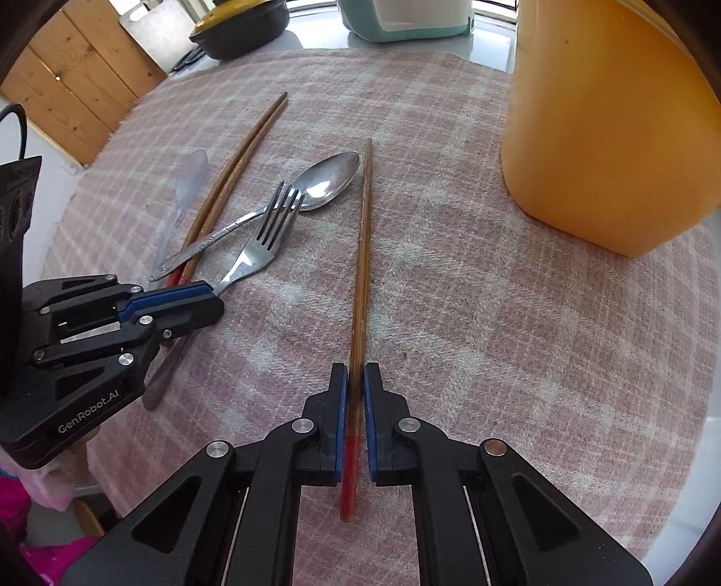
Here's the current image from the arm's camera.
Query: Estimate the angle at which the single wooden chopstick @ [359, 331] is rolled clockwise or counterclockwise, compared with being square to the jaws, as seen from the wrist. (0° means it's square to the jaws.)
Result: Clockwise by 4°.
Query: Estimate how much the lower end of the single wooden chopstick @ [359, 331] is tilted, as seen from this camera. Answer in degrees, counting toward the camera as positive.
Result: 18
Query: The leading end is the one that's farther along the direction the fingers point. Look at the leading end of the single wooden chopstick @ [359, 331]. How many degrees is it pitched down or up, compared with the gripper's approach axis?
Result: Up by 58°.
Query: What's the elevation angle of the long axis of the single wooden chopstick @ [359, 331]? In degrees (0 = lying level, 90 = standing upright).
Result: 3°.
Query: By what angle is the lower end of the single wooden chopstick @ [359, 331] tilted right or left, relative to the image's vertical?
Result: Left by 3°.
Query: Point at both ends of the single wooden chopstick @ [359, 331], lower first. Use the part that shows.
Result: [347, 521] and [369, 138]
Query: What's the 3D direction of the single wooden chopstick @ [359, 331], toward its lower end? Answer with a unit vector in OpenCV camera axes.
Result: (-0.05, 0.95, -0.31)
